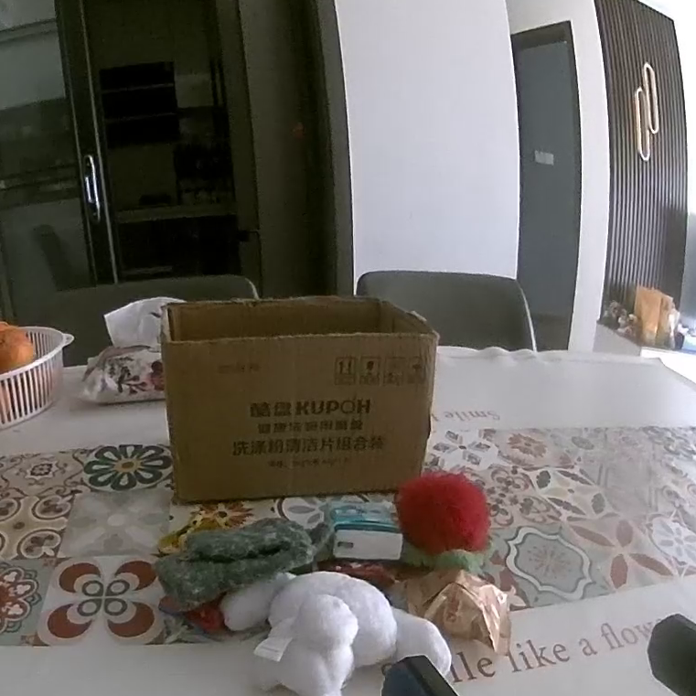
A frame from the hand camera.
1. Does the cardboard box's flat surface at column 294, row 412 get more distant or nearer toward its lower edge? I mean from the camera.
More distant
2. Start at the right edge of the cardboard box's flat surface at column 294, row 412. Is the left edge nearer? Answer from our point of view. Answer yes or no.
Yes
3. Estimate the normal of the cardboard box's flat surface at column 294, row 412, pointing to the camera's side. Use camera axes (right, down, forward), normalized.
[0.26, 0.31, -0.91]
